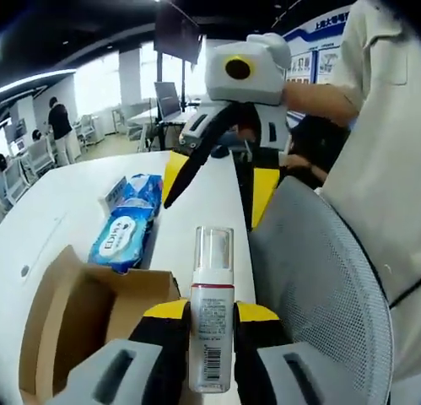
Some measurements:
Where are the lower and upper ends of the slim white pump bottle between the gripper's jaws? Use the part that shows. (x=210, y=393) and (x=214, y=226)
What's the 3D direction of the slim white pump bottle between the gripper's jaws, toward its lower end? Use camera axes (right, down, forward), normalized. [-0.03, 0.83, -0.56]
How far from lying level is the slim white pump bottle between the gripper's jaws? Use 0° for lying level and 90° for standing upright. 19 degrees
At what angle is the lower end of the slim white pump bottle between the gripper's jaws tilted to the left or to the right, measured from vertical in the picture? to the left by 1 degree
